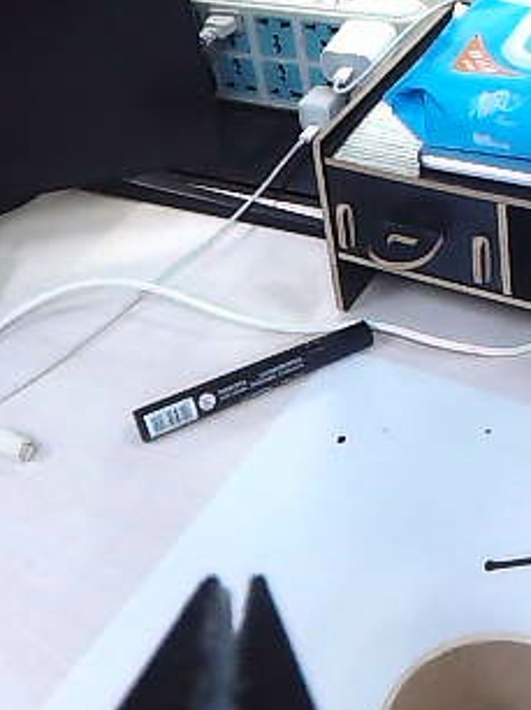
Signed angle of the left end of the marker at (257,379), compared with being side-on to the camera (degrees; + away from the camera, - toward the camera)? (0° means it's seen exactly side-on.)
-13
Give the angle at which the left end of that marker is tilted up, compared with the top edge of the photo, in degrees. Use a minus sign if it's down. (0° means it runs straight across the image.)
-23
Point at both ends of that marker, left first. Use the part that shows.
(138,429) and (371,330)
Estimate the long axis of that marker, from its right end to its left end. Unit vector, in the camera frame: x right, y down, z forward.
x=-0.90, y=0.36, z=-0.23
